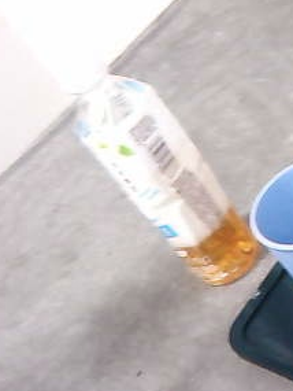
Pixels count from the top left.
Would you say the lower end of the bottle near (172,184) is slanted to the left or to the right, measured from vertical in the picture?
right
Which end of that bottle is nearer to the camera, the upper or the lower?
upper
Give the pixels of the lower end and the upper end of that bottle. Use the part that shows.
(241,276) and (94,80)
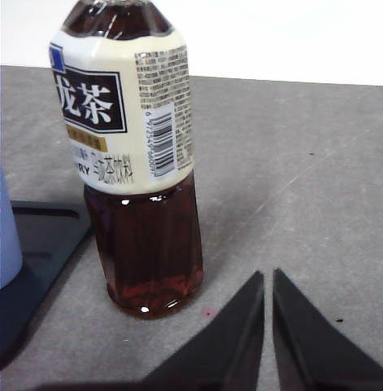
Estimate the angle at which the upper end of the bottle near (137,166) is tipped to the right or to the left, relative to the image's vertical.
12° left
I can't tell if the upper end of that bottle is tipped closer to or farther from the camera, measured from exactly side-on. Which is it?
closer
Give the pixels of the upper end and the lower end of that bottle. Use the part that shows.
(102,0) and (167,314)
